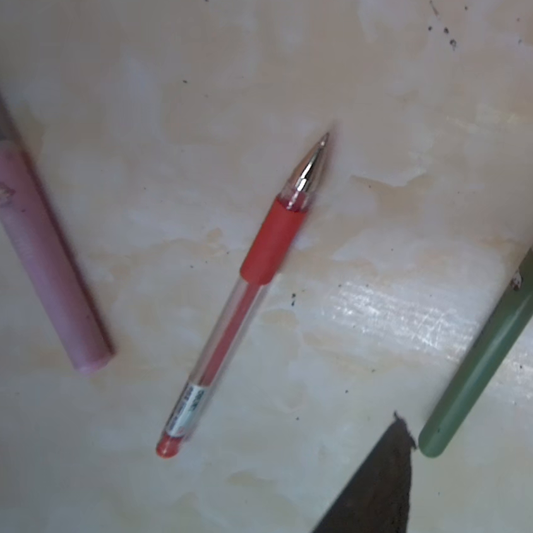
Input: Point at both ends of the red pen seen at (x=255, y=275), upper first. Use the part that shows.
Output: (x=327, y=134) and (x=163, y=457)
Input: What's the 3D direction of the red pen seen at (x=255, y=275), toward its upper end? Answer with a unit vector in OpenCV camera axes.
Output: x=0.34, y=-0.75, z=-0.57
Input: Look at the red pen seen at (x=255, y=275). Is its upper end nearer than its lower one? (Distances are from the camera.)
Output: yes
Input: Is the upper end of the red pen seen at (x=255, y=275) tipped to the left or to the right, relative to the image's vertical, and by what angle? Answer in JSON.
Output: {"direction": "right", "degrees": 27}
